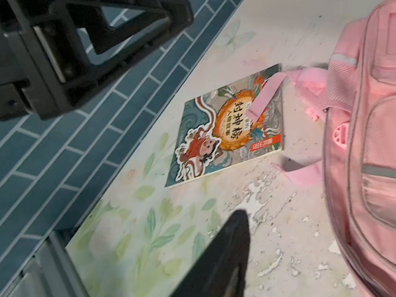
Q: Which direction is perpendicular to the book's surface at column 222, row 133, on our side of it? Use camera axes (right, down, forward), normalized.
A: [-0.66, -0.40, -0.64]
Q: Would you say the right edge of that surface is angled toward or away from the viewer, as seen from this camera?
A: toward
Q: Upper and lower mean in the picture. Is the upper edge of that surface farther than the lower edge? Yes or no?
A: yes
